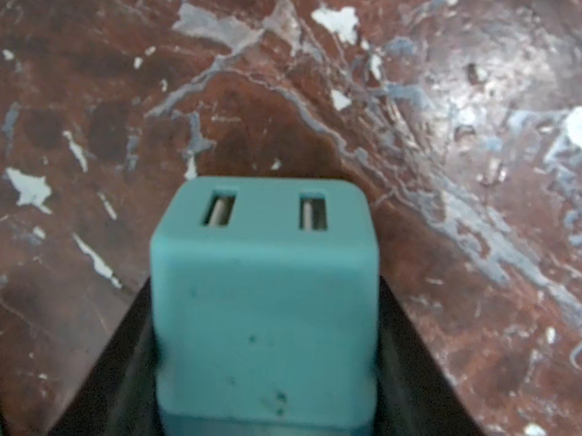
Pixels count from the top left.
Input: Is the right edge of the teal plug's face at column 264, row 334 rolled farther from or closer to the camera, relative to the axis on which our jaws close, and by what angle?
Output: Closer by 4°.
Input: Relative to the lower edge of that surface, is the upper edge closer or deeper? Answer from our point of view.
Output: Closer.
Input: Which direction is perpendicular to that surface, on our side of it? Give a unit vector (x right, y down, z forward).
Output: x=-0.02, y=0.43, z=-0.90
